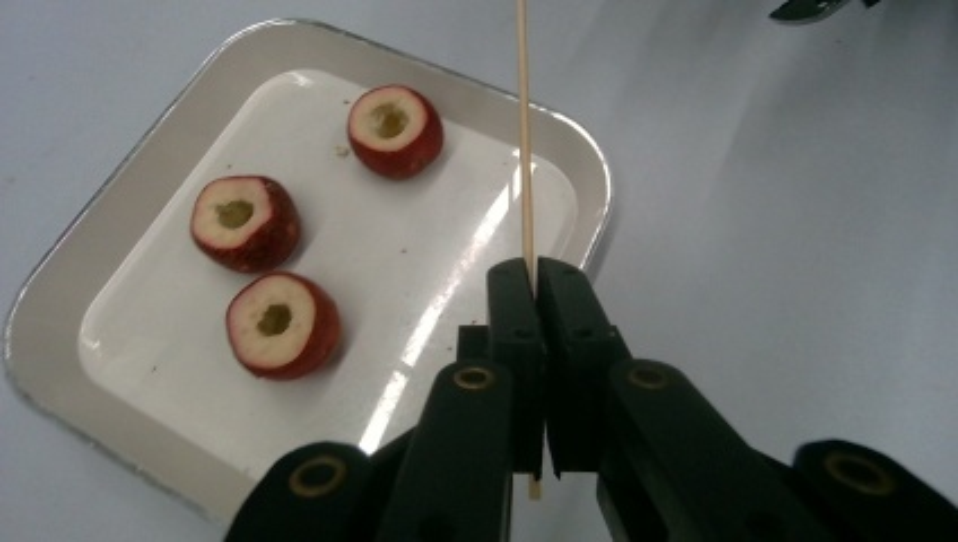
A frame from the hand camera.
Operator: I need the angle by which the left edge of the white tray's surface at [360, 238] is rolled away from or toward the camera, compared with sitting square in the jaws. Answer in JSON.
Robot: {"direction": "away", "degrees": 3}
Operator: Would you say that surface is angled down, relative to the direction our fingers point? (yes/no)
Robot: no
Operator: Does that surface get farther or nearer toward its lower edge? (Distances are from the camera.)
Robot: nearer
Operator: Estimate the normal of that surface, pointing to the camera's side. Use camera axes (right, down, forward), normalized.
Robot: [-0.05, -0.33, -0.94]
